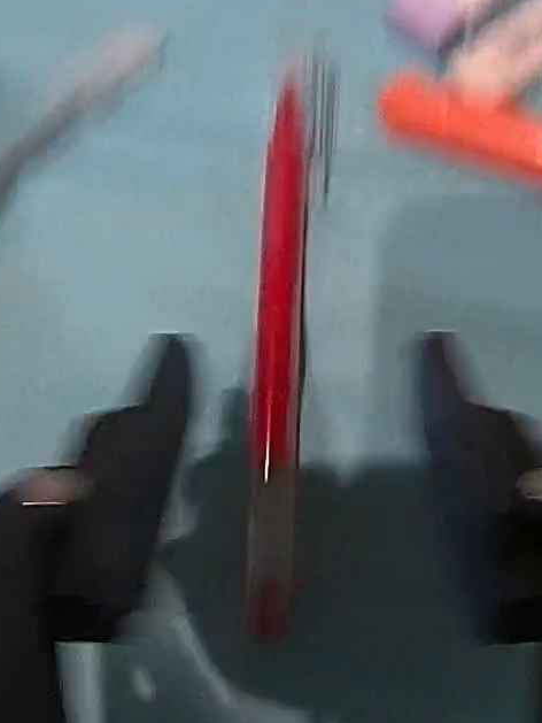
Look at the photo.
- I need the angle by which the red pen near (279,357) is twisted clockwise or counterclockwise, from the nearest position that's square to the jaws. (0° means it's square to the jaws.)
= Clockwise by 2°
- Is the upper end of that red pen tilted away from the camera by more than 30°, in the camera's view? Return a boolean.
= False
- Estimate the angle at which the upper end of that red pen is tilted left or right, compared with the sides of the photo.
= Right by 2°
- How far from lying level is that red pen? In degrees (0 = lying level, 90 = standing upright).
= 3°
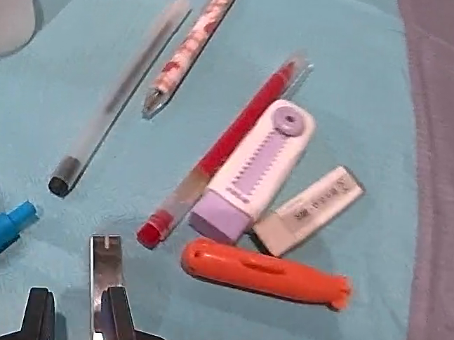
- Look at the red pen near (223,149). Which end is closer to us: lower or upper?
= Lower
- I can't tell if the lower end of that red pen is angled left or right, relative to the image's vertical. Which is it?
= Left
